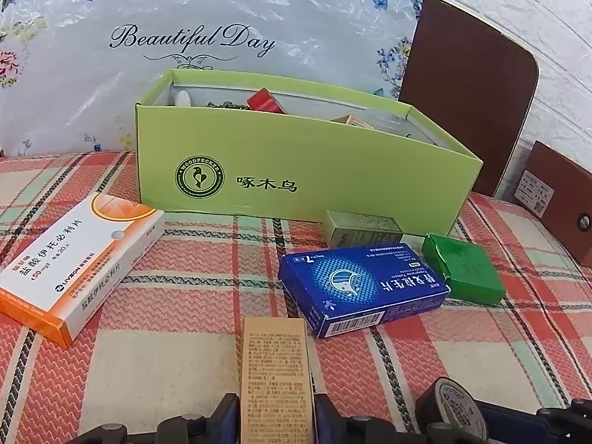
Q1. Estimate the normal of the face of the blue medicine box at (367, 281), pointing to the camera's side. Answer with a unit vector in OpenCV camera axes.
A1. x=0.23, y=-0.83, z=-0.51

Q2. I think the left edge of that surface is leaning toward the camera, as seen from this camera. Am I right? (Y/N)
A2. Y

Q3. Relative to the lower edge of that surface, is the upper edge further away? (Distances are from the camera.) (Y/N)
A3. Y

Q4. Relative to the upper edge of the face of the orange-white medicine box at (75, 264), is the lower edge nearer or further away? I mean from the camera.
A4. Nearer.

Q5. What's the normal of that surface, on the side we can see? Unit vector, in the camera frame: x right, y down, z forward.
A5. x=0.22, y=-0.81, z=-0.54

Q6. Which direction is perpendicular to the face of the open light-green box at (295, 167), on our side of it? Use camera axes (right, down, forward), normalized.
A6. x=0.13, y=0.56, z=-0.82

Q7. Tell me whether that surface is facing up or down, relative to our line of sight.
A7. Down.

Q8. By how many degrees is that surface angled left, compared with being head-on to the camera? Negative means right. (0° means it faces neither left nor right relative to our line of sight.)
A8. -9

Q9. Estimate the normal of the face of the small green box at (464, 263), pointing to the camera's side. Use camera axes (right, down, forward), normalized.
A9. x=0.22, y=-0.80, z=-0.56

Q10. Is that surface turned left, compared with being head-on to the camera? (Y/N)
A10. N

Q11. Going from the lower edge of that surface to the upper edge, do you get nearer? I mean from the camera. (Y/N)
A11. N

